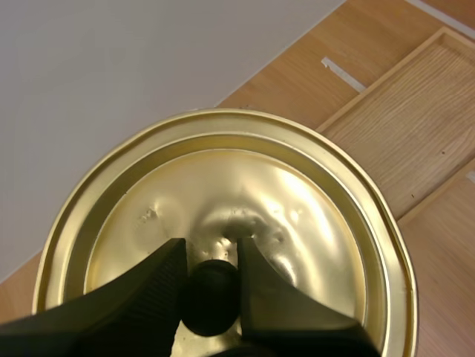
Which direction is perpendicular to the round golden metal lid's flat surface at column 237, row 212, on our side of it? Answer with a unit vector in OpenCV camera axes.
[-0.09, -0.15, -0.98]
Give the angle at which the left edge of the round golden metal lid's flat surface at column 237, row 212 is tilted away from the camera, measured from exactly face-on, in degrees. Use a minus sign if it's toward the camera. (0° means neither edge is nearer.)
5
